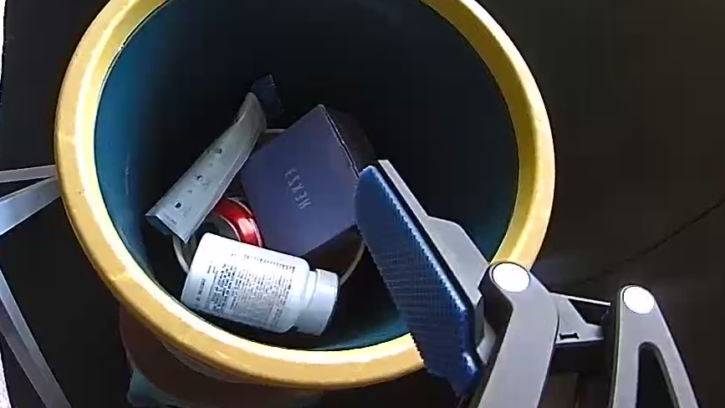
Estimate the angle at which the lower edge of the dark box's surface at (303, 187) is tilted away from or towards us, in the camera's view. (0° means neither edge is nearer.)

7° towards us

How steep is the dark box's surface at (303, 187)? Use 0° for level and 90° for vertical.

43°

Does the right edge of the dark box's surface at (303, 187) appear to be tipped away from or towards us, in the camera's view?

towards us

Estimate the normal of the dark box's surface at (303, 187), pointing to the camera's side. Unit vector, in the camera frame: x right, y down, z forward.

[-0.43, -0.07, -0.90]

